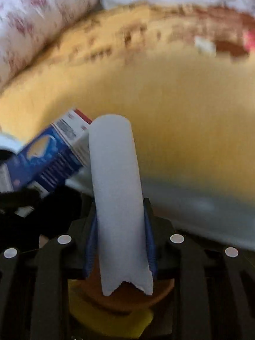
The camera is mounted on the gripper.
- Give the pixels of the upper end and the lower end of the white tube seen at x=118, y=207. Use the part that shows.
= x=108, y=114 and x=129, y=298
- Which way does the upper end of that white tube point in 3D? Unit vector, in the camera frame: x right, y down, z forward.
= [-0.12, -0.95, 0.30]
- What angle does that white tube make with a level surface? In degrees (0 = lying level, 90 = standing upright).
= 9°
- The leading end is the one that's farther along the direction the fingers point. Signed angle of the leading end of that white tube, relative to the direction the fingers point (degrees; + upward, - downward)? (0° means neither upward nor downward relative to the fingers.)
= 55
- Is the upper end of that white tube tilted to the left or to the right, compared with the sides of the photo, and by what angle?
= left by 6°
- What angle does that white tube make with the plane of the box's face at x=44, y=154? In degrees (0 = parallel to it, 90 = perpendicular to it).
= 15°
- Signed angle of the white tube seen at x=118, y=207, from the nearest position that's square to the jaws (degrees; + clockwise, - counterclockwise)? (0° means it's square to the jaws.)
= -8
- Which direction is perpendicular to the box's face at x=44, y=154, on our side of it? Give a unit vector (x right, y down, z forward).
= [-0.23, -0.50, -0.83]
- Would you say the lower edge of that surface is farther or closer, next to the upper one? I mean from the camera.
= closer
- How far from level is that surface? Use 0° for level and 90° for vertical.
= 6°
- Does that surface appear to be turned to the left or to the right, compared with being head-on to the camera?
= left
